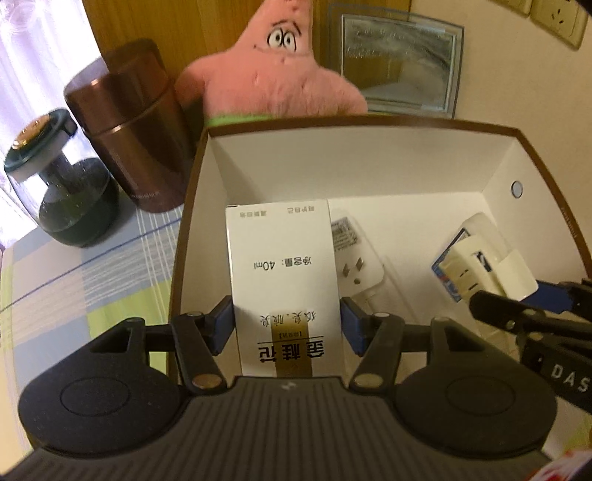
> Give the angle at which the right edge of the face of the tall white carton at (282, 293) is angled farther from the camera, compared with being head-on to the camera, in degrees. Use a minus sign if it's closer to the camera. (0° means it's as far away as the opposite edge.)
2
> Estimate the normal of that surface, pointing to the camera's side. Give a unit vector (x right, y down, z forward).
x=0.08, y=-0.17, z=-0.98
